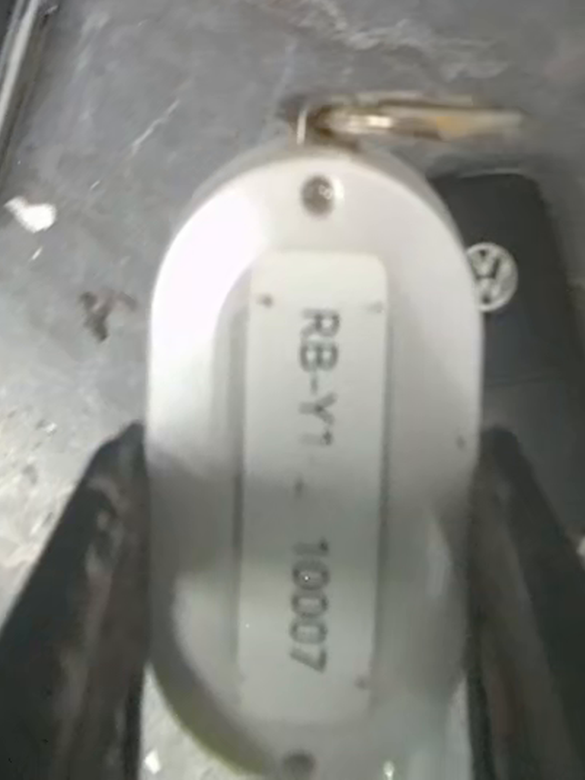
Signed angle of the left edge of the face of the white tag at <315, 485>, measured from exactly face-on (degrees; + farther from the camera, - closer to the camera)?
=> 3
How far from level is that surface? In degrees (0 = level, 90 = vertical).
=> 14 degrees.
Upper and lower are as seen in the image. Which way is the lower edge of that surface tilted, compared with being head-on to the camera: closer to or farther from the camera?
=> Farther.
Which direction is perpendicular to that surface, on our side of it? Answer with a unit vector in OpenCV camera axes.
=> x=-0.07, y=0.43, z=-0.90
